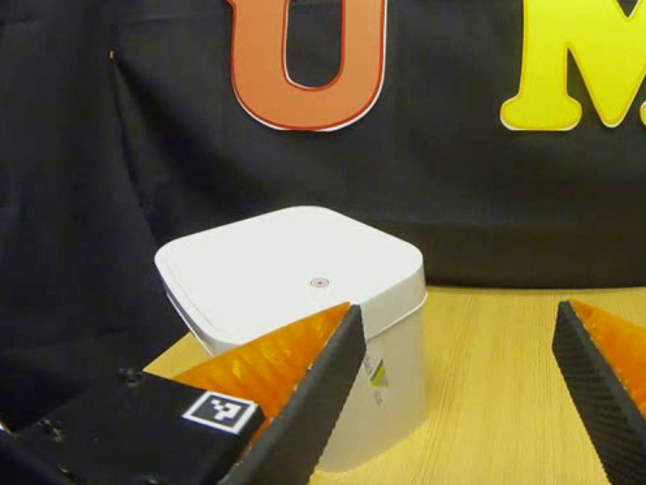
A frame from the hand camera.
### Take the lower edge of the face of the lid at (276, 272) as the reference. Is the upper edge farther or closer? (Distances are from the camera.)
Farther

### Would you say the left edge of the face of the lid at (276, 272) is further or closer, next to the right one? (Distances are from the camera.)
Further

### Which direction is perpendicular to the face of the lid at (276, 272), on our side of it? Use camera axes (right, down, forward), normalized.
[-0.13, -0.87, -0.48]

